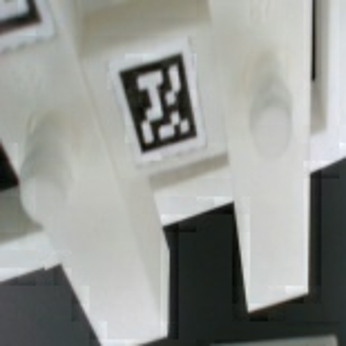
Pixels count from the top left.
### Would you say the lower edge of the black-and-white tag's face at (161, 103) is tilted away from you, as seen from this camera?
Yep

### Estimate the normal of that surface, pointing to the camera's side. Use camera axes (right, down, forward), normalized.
[0.02, 0.66, -0.75]

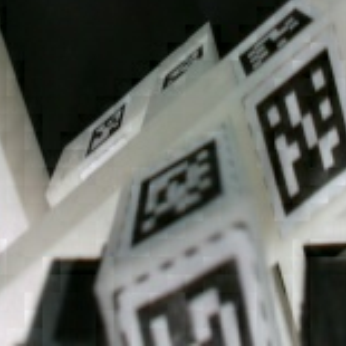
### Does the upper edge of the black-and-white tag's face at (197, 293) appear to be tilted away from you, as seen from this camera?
Nope

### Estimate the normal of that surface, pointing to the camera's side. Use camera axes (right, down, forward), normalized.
[-0.06, 0.34, -0.94]

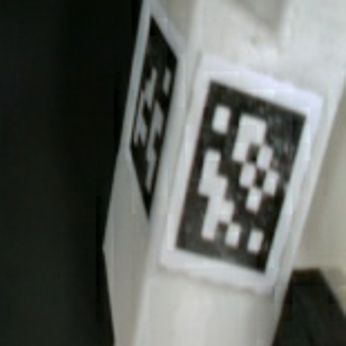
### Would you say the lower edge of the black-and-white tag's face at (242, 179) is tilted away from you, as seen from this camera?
Yep

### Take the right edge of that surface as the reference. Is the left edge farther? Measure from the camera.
Nope

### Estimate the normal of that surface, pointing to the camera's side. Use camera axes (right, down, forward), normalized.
[0.27, 0.44, -0.85]

